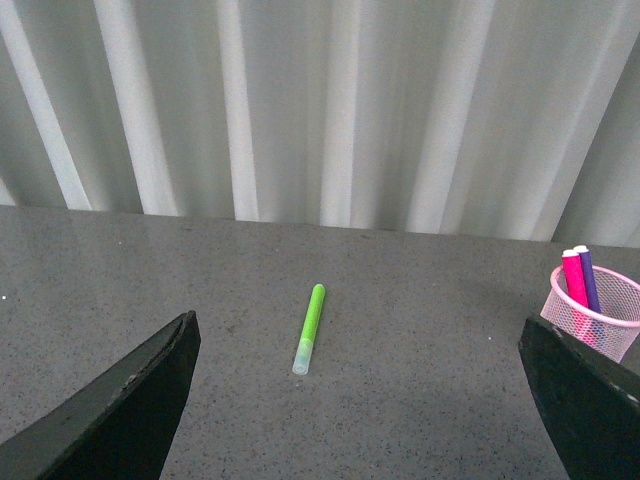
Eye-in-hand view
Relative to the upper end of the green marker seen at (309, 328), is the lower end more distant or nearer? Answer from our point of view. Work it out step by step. Ends: lower (299, 374); upper (320, 284)
Axis, upper to lower (right, down, forward): (-0.14, 0.52, -0.84)
Result: nearer
